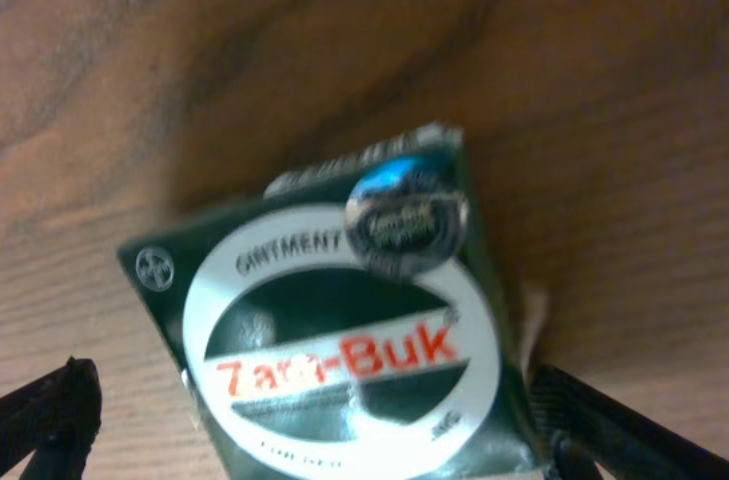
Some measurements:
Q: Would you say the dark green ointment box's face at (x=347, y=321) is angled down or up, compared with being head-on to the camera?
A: down
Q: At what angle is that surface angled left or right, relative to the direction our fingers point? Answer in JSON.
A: {"direction": "left", "degrees": 12}
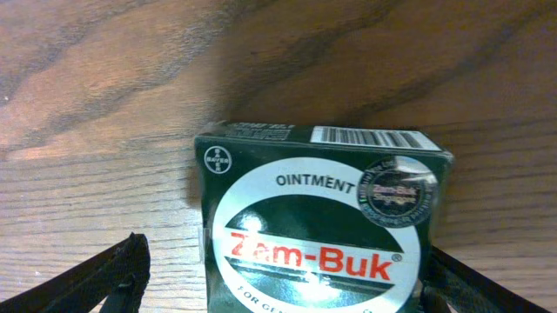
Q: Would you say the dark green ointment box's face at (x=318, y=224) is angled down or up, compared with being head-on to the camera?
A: down
